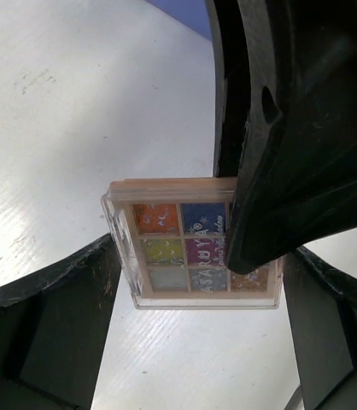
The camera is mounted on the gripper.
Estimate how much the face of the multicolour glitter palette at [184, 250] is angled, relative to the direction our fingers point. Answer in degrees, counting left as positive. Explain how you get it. Normal (right, down, forward): x=-0.09, y=0.54, z=-0.84
Fingers: x=0.08, y=-0.77, z=0.64
Result: 0
